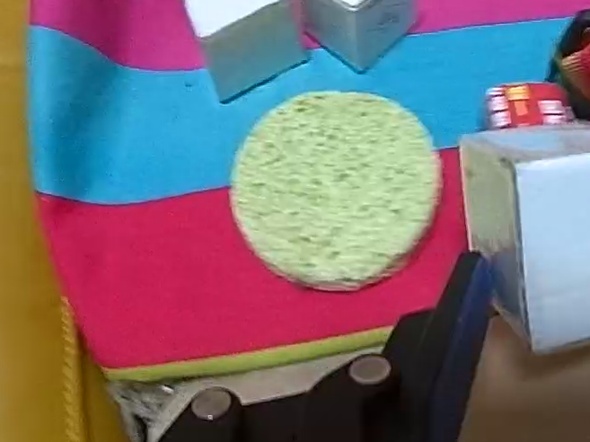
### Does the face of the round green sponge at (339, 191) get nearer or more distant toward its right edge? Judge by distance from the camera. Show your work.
Normal (right, down, forward): x=-0.21, y=-0.40, z=-0.89
Result: Nearer

